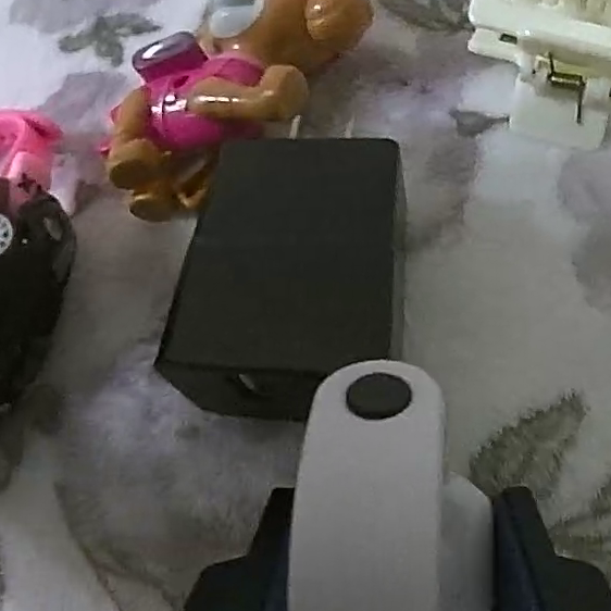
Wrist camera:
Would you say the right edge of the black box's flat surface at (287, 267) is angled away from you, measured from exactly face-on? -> no
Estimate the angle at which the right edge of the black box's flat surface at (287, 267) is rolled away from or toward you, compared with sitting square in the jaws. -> 2 degrees toward
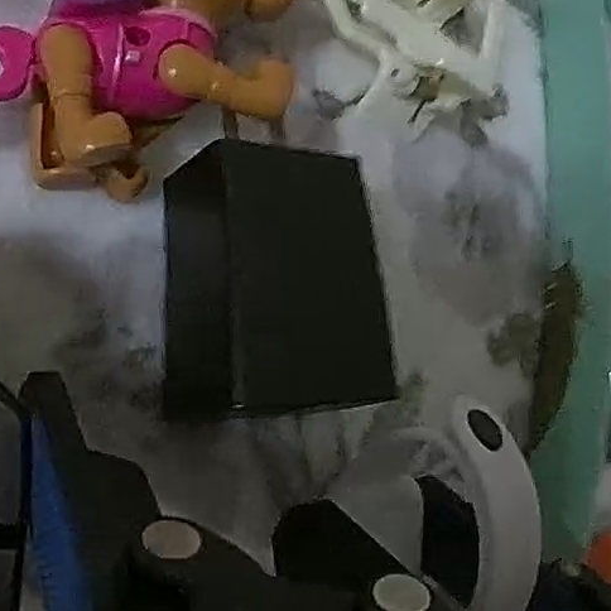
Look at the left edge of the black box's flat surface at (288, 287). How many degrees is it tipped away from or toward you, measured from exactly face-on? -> 39 degrees toward
